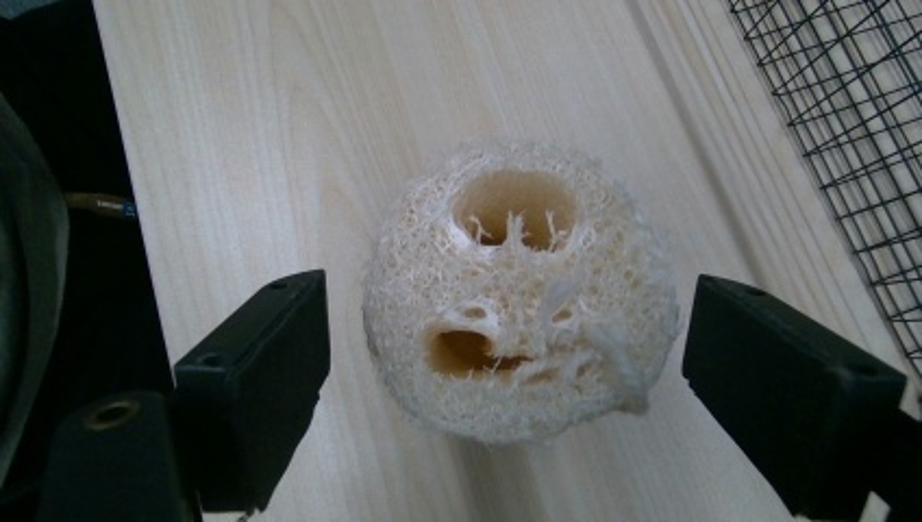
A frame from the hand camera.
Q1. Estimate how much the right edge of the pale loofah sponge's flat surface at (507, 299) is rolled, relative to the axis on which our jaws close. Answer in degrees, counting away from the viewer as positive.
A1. -9

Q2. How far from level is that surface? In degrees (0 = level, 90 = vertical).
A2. 11°

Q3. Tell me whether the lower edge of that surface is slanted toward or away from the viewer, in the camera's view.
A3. toward

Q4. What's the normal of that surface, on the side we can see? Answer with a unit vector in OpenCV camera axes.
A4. [-0.15, -0.30, -0.94]

